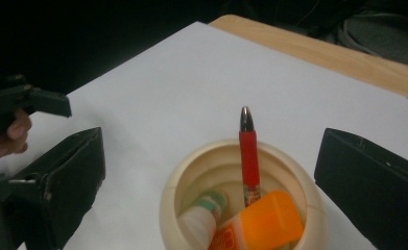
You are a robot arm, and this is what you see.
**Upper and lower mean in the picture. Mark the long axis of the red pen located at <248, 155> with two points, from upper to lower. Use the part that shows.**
<245, 107> and <252, 205>

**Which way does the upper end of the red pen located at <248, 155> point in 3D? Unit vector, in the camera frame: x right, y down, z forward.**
x=-0.10, y=-0.99, z=-0.12

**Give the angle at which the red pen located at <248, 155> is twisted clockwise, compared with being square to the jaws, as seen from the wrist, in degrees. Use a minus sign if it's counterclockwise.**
-7

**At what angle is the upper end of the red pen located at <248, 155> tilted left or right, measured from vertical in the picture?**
left by 4°

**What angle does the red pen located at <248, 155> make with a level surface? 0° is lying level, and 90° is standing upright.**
48°

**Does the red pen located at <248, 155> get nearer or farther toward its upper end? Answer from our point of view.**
nearer

